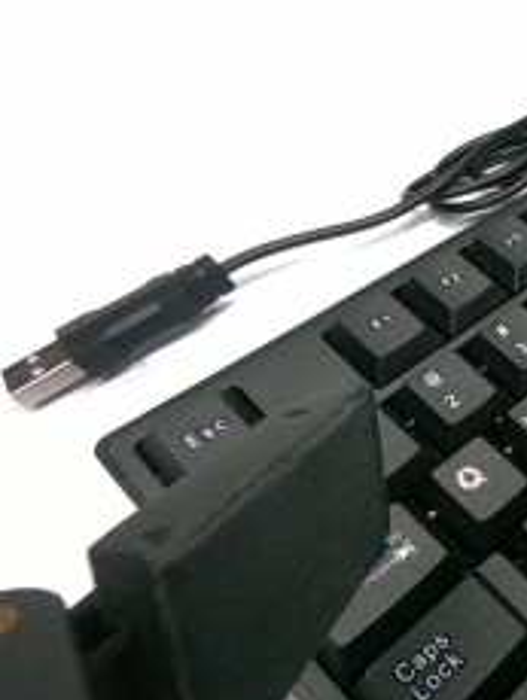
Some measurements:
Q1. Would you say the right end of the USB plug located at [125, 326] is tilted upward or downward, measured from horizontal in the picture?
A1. Upward.

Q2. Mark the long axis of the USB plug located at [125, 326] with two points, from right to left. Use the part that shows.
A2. [222, 266] and [12, 395]

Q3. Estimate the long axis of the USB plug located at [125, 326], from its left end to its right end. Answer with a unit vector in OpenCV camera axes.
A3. [0.77, -0.63, 0.08]

